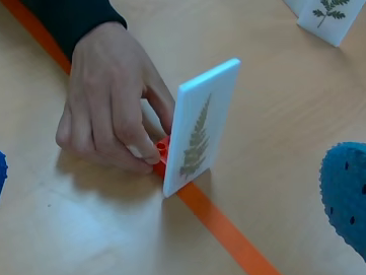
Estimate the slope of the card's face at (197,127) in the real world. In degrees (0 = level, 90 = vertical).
84°

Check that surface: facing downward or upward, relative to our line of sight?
down

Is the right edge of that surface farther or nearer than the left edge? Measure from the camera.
farther

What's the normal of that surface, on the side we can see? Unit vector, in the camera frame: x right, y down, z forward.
(0.69, 0.59, -0.42)

